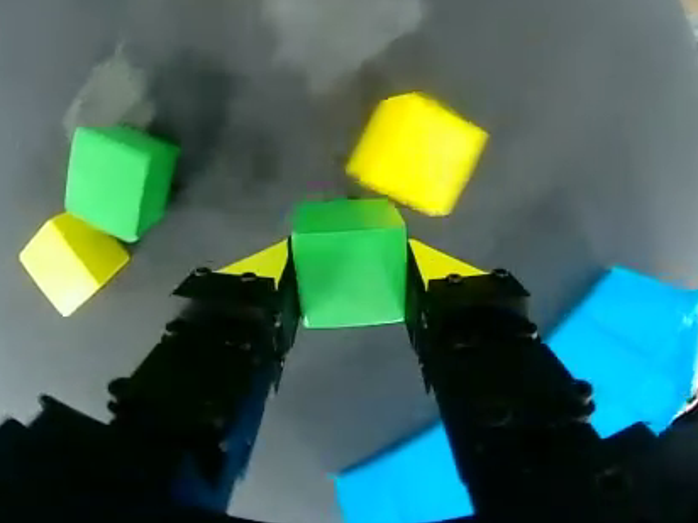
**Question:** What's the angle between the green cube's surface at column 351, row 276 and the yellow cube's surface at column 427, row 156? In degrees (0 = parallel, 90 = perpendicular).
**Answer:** 4°

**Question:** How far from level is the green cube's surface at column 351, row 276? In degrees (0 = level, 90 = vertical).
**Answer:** 5°

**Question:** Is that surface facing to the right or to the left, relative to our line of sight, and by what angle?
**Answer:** to the right by 5°

